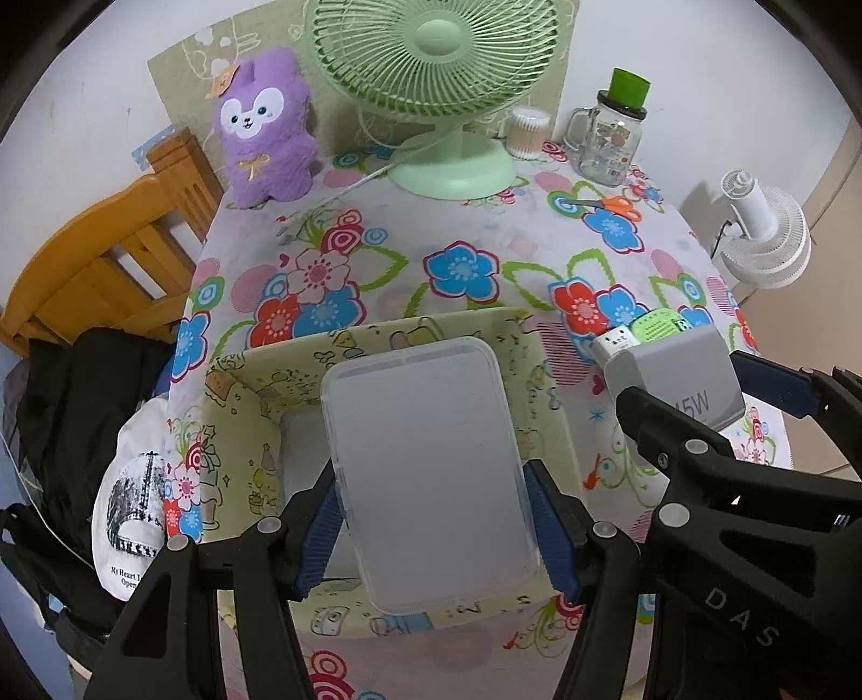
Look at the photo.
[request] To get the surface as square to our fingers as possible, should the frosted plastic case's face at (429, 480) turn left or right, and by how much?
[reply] turn it 3° right
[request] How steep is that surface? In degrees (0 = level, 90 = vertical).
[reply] 11°
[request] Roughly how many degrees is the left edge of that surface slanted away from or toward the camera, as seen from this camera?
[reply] 3° away
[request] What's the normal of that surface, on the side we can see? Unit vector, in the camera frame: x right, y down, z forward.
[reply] (-0.04, -0.27, -0.96)
